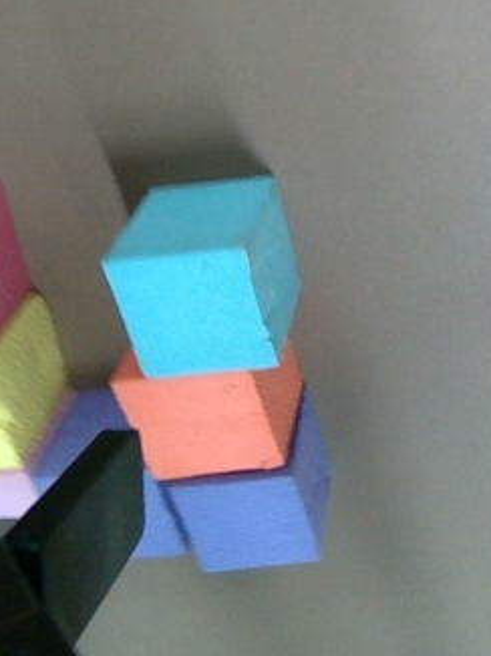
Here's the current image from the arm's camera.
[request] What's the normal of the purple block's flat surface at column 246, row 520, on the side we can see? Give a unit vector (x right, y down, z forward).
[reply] [-0.20, 0.58, -0.79]
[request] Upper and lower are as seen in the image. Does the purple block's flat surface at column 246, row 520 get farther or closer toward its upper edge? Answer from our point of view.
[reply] closer
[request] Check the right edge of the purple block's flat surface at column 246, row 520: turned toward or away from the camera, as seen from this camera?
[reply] toward
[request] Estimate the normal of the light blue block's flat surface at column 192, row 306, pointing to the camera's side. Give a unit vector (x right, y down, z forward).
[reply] [-0.16, 0.58, -0.80]
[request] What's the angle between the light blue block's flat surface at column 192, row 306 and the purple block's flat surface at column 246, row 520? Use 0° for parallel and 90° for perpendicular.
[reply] 2°
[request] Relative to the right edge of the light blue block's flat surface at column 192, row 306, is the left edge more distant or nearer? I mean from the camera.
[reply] more distant
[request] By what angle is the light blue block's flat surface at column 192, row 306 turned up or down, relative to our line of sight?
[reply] 35° down
